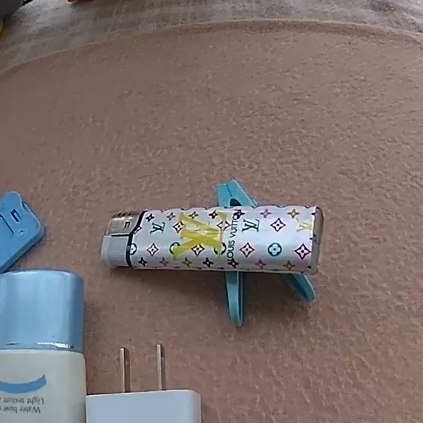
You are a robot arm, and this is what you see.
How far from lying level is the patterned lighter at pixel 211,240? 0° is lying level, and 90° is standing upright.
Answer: 16°
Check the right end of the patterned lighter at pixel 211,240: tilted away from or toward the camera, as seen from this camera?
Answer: toward
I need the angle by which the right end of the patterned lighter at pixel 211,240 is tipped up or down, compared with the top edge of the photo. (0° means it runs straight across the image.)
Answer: up by 1°
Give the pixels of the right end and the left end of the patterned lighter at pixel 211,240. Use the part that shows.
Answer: 323,241 and 100,245
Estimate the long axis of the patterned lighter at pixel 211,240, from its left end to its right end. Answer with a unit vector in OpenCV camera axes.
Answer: [0.90, -0.05, -0.43]
